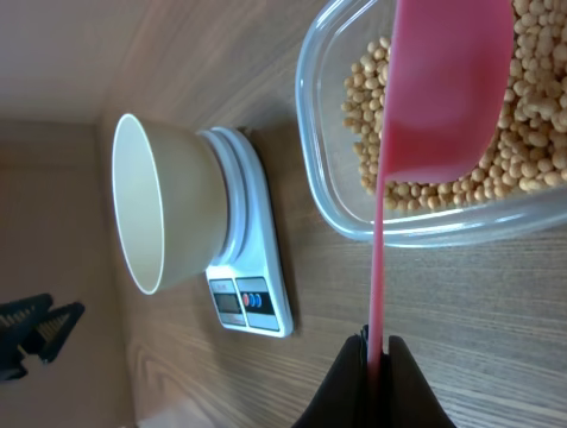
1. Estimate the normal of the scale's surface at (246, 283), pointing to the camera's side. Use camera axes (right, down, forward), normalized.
x=-0.83, y=0.21, z=-0.52
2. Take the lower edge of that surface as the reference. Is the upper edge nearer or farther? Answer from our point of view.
Nearer
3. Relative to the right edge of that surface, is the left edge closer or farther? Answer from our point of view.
Farther
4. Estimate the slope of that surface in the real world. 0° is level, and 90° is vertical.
7°
